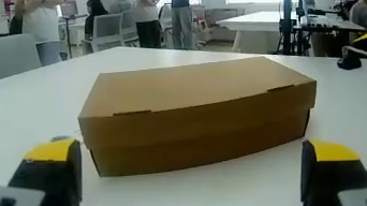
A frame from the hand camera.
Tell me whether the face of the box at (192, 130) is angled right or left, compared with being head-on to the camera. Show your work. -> Normal (right, down, forward): [0.20, 0.49, -0.85]
Result: Right
